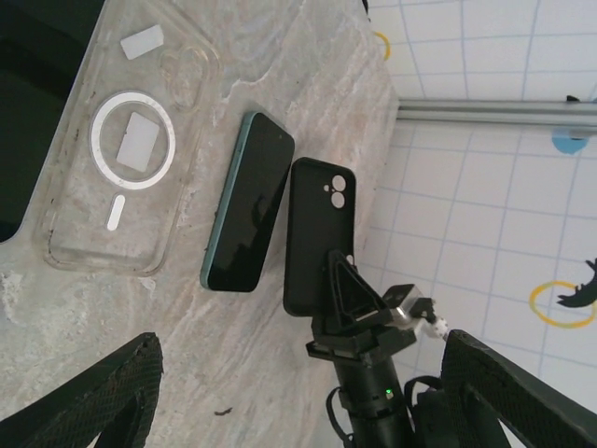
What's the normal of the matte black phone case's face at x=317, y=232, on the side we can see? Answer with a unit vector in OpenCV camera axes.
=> (0.55, -0.08, -0.83)
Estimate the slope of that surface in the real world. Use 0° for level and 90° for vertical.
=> 31°
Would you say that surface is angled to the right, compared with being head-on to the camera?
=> yes
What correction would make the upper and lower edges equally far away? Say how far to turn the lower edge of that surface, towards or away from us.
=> turn it away from us by 4°
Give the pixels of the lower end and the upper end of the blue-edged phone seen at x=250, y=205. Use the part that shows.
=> x=227, y=293 and x=274, y=116
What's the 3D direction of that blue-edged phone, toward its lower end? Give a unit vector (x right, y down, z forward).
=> (-0.25, 0.97, -0.06)
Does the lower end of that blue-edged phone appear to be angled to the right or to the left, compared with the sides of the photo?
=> to the left
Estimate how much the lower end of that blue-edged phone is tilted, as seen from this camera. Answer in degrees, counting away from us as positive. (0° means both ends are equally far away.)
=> -5
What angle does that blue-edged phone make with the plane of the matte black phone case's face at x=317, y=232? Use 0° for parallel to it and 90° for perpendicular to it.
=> 9°
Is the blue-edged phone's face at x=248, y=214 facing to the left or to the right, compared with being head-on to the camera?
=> to the right
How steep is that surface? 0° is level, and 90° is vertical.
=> 1°
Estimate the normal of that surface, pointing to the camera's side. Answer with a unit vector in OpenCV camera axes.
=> (0.85, 0.19, -0.49)
